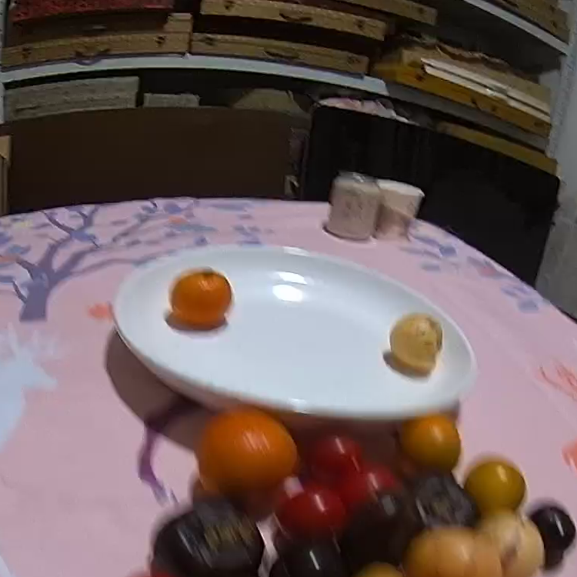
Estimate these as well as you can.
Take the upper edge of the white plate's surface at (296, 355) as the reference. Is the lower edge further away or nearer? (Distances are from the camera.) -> Nearer
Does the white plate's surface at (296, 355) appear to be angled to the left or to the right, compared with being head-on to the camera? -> To the right
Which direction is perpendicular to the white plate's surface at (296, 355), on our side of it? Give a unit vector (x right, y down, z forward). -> [0.15, -0.91, -0.38]
